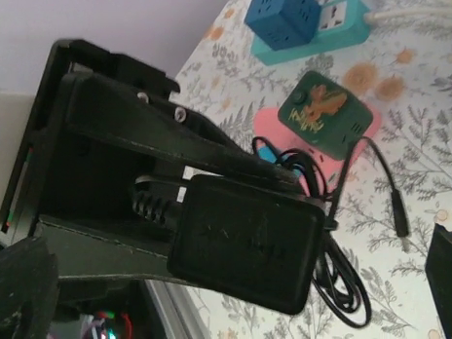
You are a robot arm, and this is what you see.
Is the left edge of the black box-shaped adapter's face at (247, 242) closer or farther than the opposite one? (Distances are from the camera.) Farther
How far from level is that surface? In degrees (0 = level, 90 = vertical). 37 degrees
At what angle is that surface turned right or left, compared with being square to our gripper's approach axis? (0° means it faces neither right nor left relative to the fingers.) Left by 12 degrees
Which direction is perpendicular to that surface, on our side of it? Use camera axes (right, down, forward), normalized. [-0.24, -0.03, -0.97]
